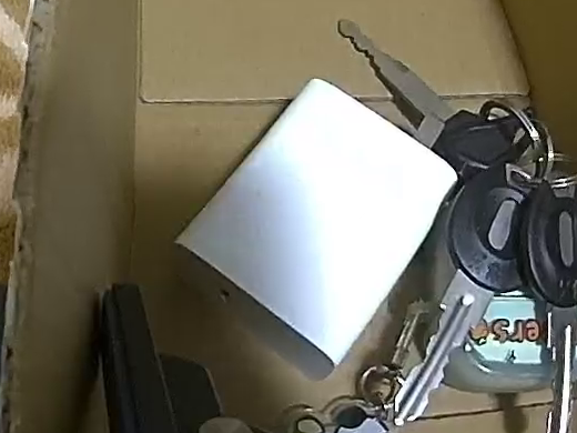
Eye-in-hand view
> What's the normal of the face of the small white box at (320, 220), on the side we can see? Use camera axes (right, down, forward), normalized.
x=0.10, y=-0.40, z=-0.91
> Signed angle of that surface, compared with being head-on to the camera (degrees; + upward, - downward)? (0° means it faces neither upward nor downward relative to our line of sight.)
24
